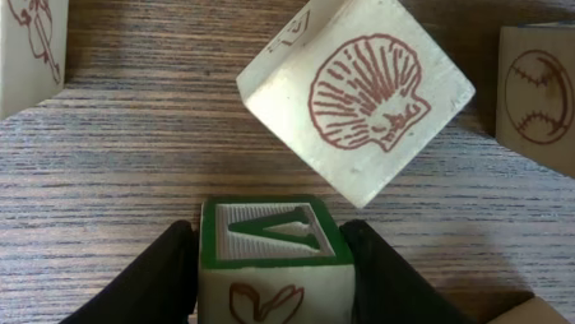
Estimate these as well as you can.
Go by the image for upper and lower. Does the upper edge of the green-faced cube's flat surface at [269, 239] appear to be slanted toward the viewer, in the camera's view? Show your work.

Normal (right, down, forward): x=0.03, y=-0.92, z=-0.40
Result: Nope

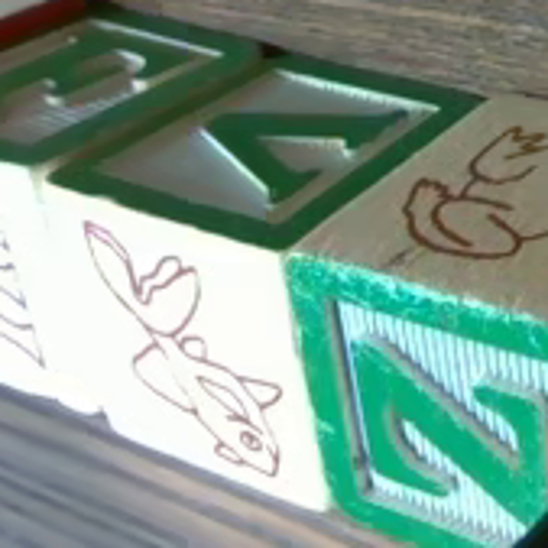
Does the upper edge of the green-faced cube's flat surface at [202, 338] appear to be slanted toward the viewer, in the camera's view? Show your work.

Normal (right, down, forward): x=-0.68, y=0.50, z=-0.53
Result: Yep

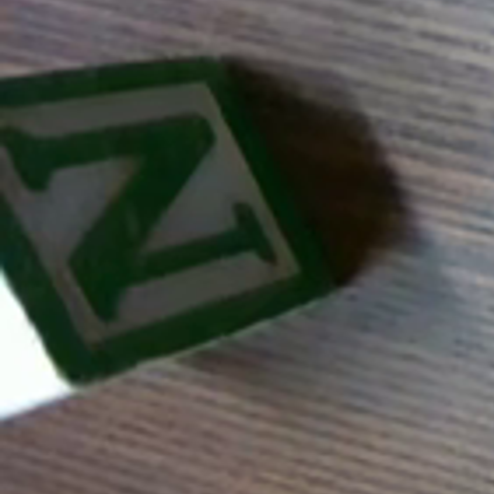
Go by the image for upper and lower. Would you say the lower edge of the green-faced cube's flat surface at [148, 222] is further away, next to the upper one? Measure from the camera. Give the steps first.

Normal (right, down, forward): x=0.57, y=-0.27, z=-0.77
Result: Nope

